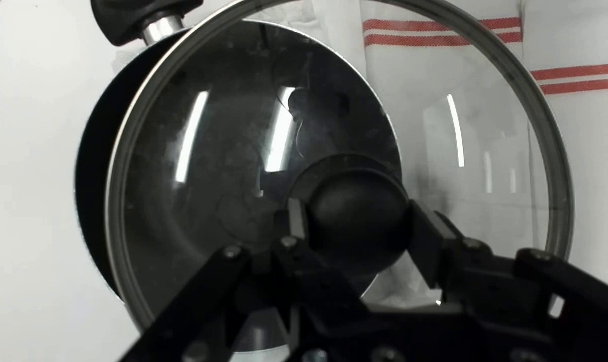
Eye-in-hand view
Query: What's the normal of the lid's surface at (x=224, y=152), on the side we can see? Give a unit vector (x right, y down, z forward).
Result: [0.09, 0.04, -0.99]
